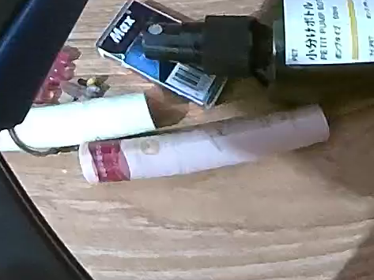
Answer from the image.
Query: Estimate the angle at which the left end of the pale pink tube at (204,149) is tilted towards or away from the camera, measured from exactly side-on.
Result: 1 deg away from the camera
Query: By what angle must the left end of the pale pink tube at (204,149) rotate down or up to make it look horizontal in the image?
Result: turn it 11 deg up
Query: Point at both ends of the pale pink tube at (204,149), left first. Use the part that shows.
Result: (81,165) and (325,118)
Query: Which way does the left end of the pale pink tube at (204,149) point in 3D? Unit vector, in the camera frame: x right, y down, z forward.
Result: (-0.97, 0.23, 0.05)
